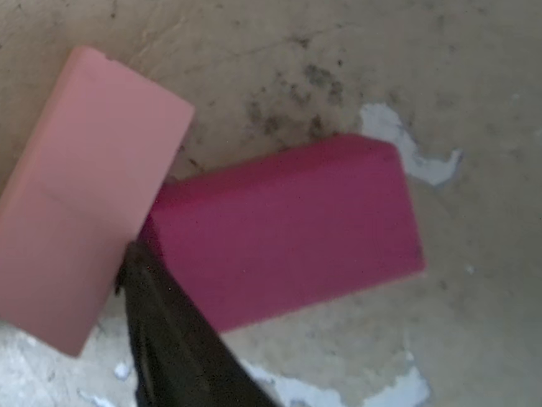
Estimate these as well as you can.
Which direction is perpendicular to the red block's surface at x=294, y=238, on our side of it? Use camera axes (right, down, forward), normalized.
x=0.54, y=0.30, z=-0.79
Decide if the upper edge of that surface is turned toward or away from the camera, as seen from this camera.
Toward.
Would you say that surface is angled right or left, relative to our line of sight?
Right.
